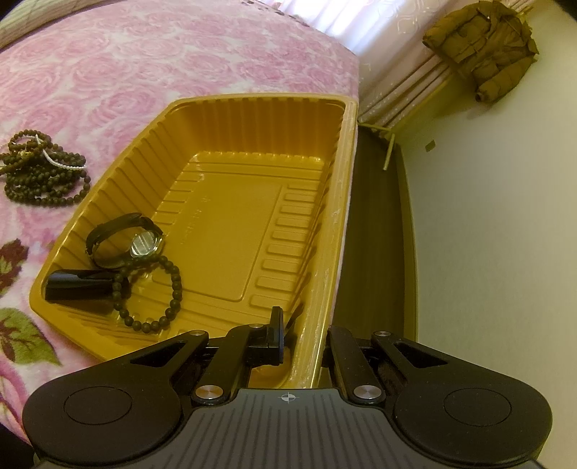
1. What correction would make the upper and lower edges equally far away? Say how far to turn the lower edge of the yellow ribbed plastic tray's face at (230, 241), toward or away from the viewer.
turn it 36° away from the viewer
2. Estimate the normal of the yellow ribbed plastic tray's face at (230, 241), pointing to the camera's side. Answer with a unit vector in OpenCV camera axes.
x=-0.06, y=-0.58, z=-0.81
